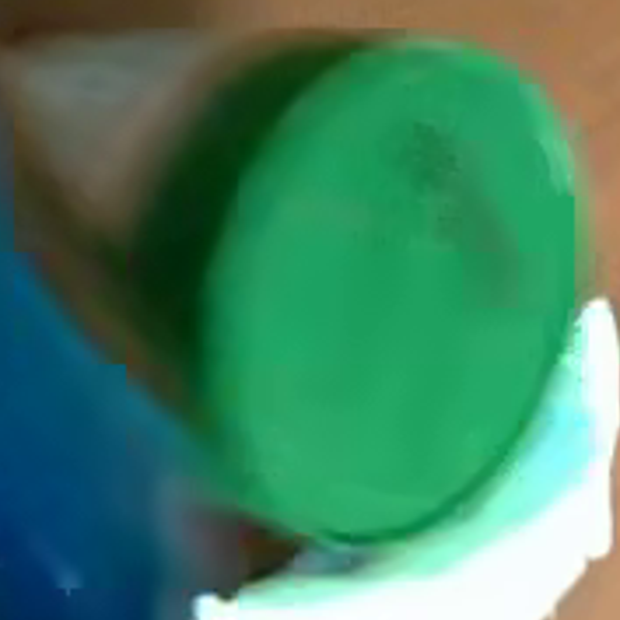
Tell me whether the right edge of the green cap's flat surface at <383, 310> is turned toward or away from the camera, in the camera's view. away
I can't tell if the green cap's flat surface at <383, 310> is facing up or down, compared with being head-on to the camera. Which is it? down
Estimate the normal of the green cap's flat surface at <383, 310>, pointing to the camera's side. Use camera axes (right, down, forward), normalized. [0.60, 0.18, -0.78]
